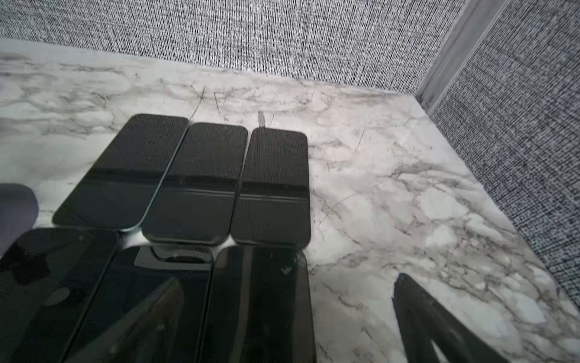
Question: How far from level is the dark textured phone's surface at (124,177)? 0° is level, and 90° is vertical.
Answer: 1 degree

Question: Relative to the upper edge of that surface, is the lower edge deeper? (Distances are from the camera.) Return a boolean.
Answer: false

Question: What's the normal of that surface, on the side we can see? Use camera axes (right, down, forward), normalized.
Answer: (0.14, -0.63, -0.77)

